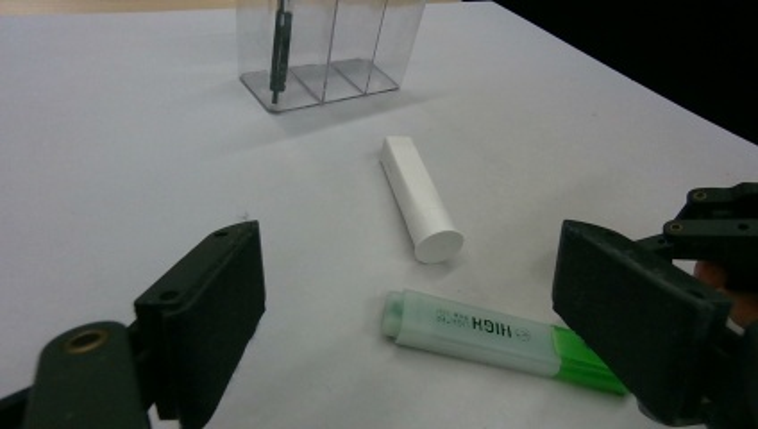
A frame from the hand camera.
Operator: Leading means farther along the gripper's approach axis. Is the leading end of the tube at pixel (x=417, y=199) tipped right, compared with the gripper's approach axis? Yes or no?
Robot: no
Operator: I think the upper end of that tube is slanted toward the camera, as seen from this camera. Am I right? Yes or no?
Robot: no
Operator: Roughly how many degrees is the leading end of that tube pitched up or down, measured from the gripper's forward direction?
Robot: up by 29°
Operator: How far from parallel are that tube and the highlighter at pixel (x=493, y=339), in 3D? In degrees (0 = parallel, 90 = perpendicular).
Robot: 68°
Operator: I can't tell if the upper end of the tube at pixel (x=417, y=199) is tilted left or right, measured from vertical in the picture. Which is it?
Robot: left
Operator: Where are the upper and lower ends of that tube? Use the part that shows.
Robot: (x=389, y=136) and (x=446, y=262)
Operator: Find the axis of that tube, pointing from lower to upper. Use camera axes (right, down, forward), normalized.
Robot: x=-0.24, y=-0.70, z=0.67
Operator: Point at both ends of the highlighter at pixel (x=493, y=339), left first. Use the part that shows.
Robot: (x=382, y=311) and (x=628, y=373)
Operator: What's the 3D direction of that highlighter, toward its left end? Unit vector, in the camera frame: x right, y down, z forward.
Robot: x=-0.96, y=-0.26, z=-0.05
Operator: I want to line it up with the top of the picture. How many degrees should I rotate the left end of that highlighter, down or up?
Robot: turn it down by 14°
